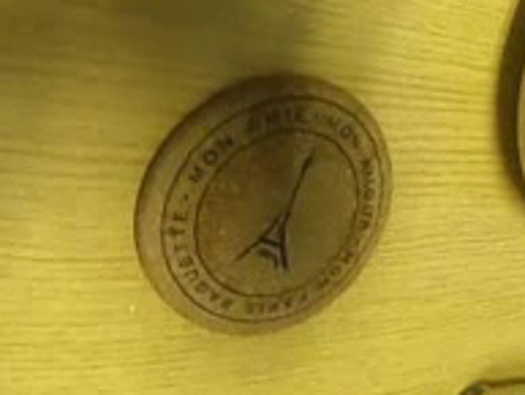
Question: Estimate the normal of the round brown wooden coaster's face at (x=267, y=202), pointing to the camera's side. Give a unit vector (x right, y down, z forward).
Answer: x=0.52, y=0.38, z=-0.76

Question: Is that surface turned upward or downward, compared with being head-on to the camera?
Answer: down

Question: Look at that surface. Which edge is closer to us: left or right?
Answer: left

